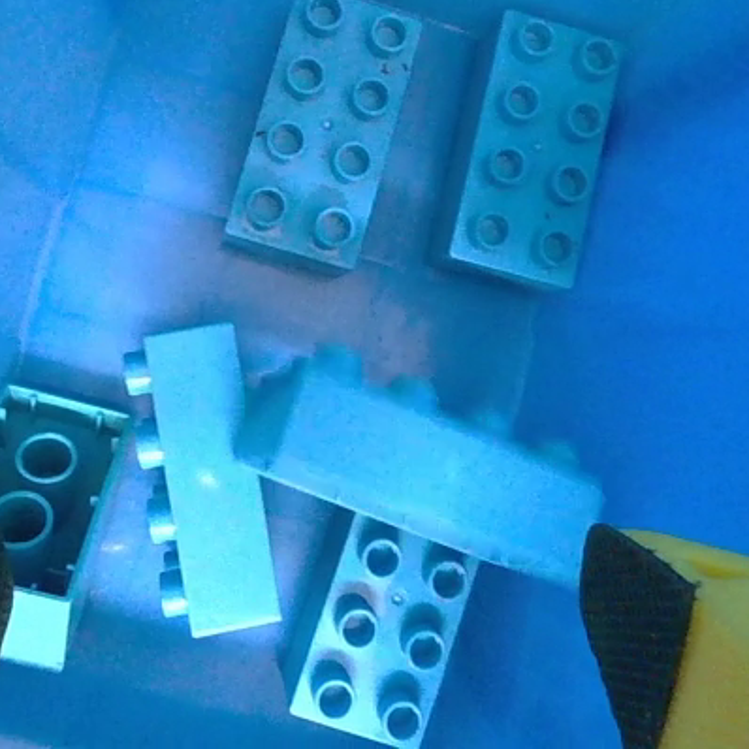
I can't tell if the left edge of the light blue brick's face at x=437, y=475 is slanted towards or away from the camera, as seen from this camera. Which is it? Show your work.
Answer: Normal (right, down, forward): [0.22, 0.06, -0.97]
Result: towards
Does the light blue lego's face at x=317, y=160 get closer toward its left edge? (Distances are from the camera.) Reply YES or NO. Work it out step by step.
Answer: Normal (right, down, forward): [0.25, 0.05, -0.97]
Result: YES
